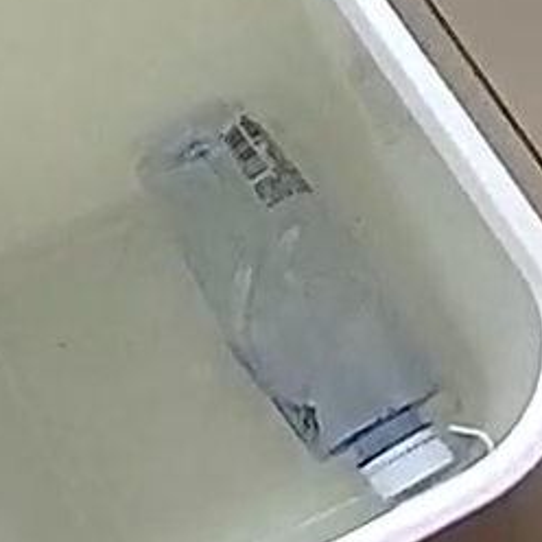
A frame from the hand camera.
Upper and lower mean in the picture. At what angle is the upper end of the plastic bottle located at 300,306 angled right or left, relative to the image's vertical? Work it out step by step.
Ends: upper 187,119; lower 417,488
Result: Left by 32 degrees.
